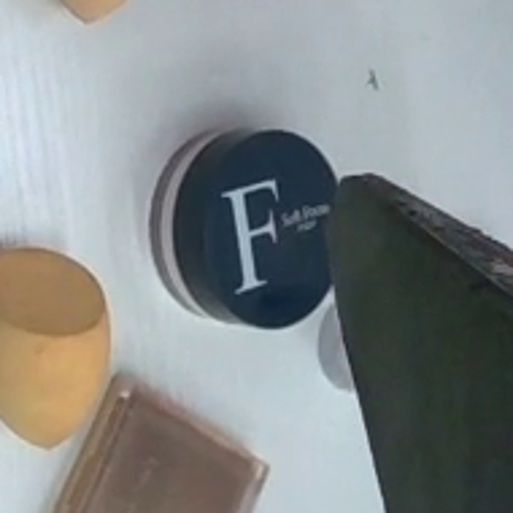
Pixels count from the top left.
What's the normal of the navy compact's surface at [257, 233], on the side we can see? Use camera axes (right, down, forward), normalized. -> x=0.68, y=0.06, z=-0.73
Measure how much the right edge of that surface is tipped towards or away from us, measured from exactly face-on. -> away from us by 43 deg
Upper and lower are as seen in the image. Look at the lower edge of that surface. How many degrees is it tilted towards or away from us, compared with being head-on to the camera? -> away from us by 4 deg
